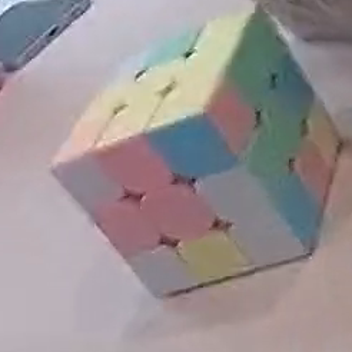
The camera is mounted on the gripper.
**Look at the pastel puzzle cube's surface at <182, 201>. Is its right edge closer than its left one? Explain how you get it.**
Normal (right, down, forward): x=-0.28, y=0.59, z=-0.76
Result: yes

